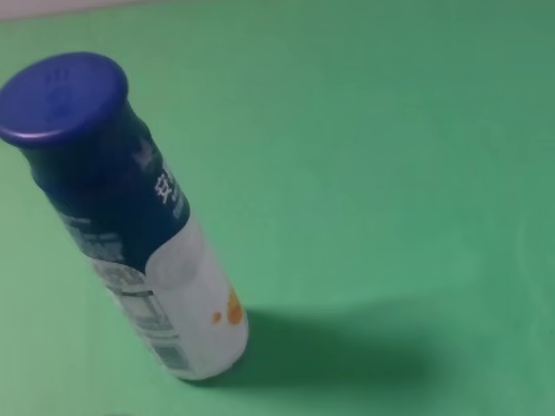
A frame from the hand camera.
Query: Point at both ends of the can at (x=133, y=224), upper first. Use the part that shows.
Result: (x=32, y=65) and (x=224, y=370)
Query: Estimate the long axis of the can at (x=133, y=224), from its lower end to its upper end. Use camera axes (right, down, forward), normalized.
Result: x=-0.23, y=-0.63, z=-0.74
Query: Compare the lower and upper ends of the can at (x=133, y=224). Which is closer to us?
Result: the upper end
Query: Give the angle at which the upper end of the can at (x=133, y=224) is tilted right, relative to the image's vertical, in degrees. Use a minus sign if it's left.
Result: -32
